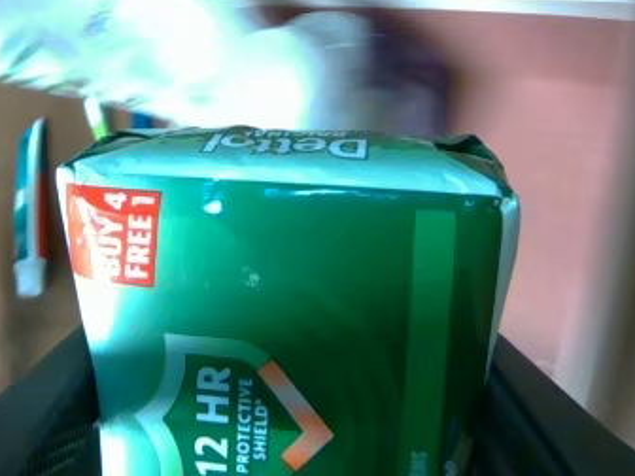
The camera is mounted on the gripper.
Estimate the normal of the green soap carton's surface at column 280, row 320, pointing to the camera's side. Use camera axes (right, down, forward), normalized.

x=-0.07, y=0.34, z=-0.94

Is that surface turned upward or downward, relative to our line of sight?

down

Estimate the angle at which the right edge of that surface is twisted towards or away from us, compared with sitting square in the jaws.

6° towards

